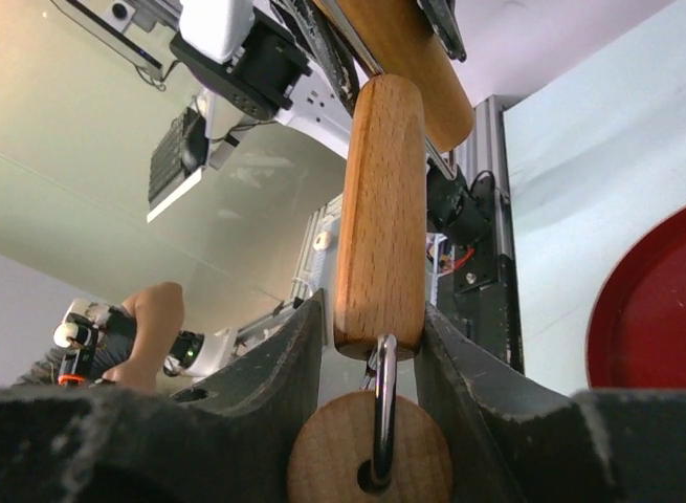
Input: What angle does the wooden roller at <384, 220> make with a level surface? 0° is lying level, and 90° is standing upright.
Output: 11 degrees
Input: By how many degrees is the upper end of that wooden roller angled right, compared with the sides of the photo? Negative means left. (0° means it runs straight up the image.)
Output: 2
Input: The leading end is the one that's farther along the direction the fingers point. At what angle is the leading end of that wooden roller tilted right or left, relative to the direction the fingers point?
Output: right by 2 degrees
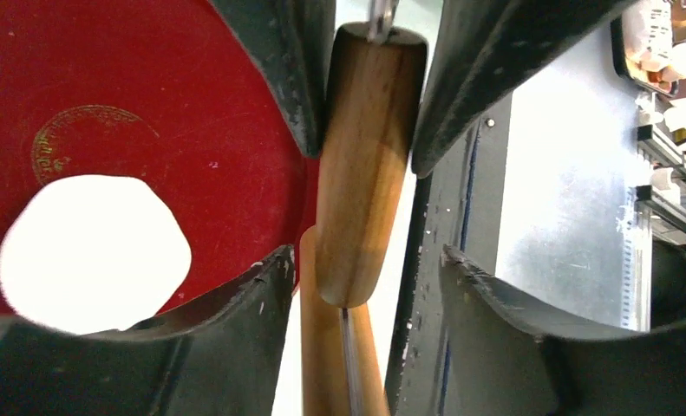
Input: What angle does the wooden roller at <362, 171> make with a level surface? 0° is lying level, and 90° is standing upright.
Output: 36 degrees
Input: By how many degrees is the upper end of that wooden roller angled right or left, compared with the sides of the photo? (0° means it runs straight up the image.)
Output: right by 9 degrees
